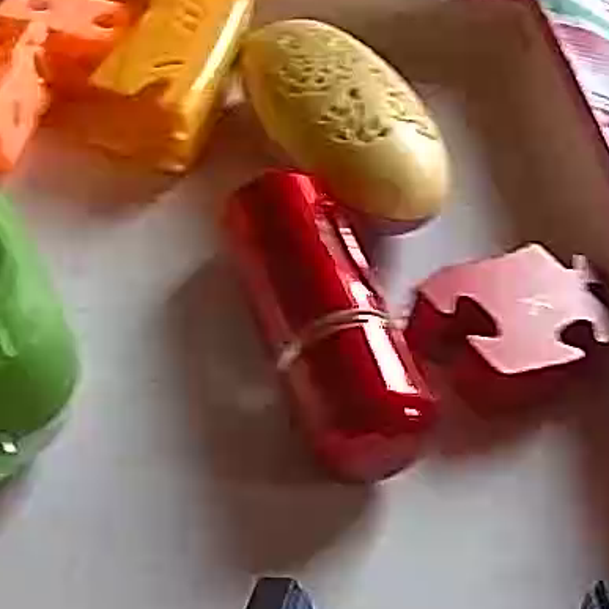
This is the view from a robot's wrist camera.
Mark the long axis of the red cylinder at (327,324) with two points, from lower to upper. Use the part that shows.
(389,475) and (267,171)
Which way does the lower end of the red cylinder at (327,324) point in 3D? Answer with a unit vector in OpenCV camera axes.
(0.30, 0.76, -0.59)
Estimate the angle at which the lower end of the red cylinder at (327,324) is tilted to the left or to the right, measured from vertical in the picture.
22° right
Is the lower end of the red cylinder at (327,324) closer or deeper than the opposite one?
Closer
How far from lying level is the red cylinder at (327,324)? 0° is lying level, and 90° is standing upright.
2°
